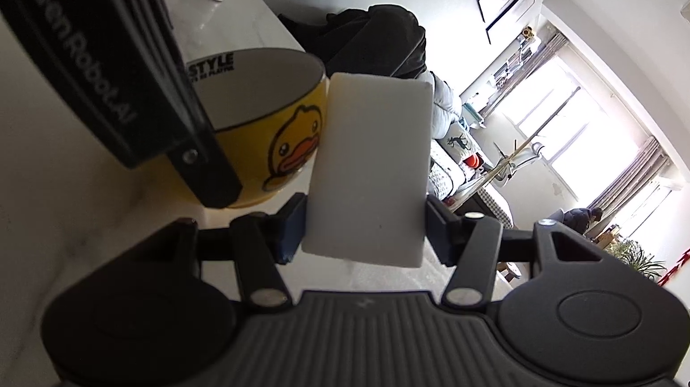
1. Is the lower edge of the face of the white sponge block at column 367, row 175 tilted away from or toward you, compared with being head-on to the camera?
Toward me
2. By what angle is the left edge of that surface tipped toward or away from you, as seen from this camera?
3 degrees away from me
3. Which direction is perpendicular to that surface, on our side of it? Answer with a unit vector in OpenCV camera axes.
x=-0.12, y=-0.20, z=-0.97
